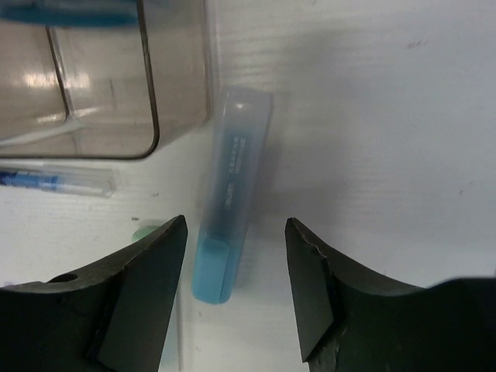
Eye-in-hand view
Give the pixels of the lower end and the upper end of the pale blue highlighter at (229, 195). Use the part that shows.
(208, 303) and (250, 88)
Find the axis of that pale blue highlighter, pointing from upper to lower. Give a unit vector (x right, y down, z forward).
[-0.20, 0.96, 0.21]
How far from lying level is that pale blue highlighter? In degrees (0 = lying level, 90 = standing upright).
10 degrees
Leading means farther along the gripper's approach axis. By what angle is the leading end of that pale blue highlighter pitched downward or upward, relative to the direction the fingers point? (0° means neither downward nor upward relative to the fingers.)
52 degrees up
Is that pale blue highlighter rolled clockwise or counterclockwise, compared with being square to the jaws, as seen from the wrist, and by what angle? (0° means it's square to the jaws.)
14 degrees CW
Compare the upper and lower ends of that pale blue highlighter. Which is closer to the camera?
upper
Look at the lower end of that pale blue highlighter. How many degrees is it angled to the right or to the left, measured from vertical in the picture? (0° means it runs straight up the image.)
11 degrees left
